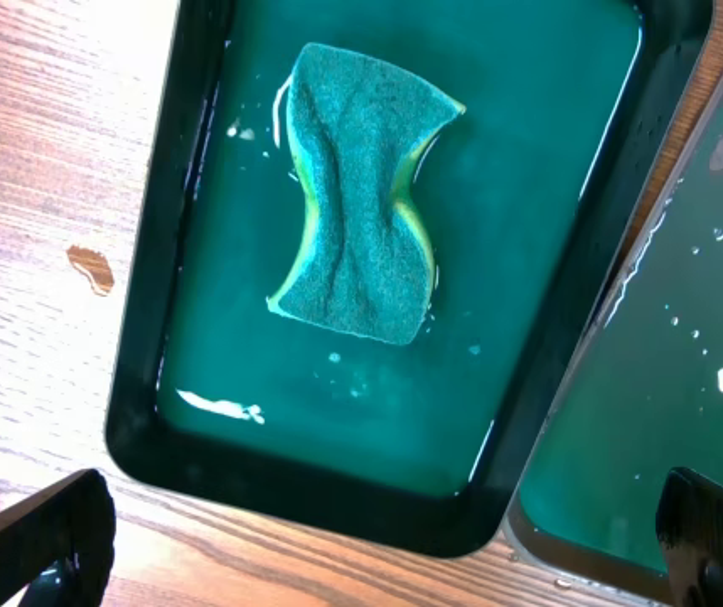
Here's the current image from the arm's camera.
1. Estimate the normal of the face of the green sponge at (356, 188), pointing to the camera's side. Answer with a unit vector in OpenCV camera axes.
[-0.04, 0.29, -0.96]
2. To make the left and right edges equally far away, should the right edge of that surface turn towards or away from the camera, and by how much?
Turn it 3 degrees away from the camera.
